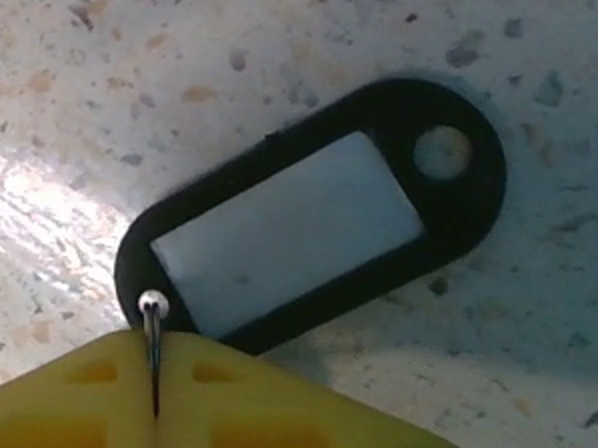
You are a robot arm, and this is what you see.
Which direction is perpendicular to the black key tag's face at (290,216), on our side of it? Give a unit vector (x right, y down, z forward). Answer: (-0.13, 0.30, -0.94)
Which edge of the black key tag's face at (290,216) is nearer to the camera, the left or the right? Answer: the right edge
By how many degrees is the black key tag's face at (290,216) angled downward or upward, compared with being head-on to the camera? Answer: 17° downward
